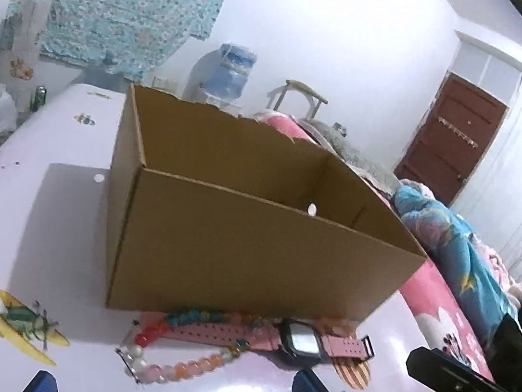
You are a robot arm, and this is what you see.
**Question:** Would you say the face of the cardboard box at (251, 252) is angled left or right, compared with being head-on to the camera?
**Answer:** Right.

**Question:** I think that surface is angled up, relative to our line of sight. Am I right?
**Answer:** No.

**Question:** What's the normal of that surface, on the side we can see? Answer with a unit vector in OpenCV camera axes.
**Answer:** (0.32, 0.57, -0.76)

